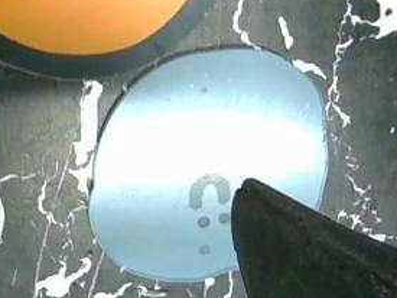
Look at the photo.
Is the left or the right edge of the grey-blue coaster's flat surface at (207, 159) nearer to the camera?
left
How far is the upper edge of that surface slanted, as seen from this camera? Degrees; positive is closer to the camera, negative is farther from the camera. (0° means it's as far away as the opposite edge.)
23
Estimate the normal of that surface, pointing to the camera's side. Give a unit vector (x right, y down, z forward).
x=0.27, y=0.36, z=-0.89
